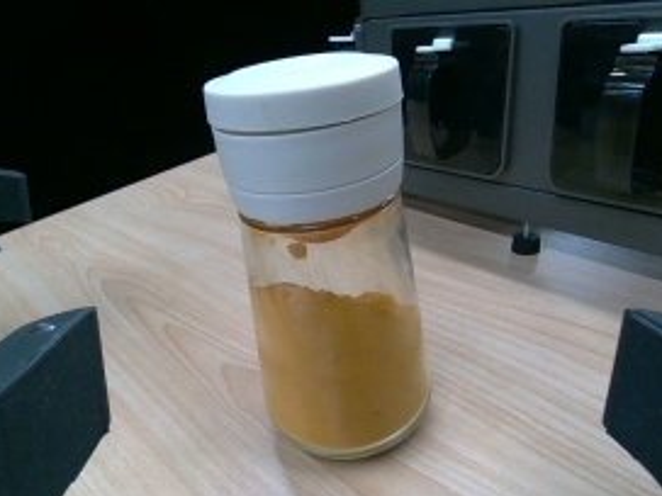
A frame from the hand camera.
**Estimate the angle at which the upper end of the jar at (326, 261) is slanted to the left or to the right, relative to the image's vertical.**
8 degrees to the left

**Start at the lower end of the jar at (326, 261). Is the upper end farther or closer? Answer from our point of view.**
closer

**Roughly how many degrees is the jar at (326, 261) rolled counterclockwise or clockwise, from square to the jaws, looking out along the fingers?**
8 degrees counterclockwise

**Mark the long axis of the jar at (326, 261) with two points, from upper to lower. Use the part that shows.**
(299, 56) and (352, 458)

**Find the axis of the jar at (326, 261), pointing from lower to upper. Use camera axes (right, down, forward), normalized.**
x=-0.11, y=-0.89, z=-0.44

